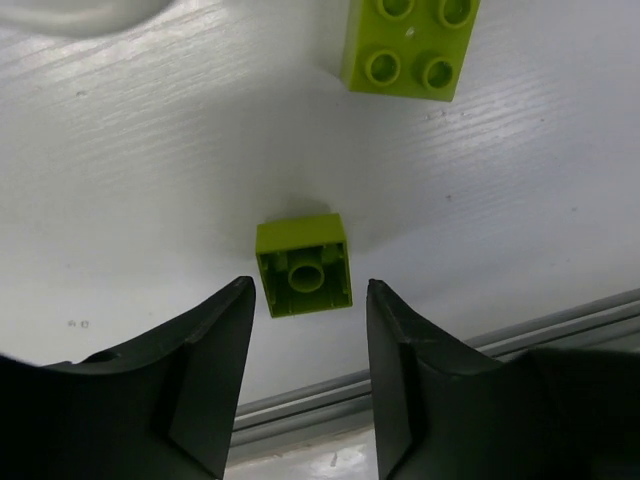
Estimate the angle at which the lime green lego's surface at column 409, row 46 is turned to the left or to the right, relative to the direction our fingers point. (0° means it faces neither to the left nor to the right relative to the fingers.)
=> right by 6°
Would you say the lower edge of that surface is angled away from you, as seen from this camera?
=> yes
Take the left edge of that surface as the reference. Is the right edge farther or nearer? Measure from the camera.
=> farther
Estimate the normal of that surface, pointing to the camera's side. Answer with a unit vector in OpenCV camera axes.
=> [0.09, 0.59, -0.80]
